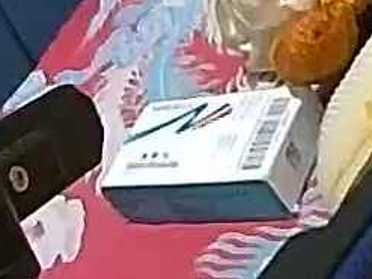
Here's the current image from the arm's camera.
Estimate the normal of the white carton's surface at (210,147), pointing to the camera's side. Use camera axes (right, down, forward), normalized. (-0.52, -0.71, -0.48)
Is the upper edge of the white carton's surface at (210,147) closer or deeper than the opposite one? Deeper
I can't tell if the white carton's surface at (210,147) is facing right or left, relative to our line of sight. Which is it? Left
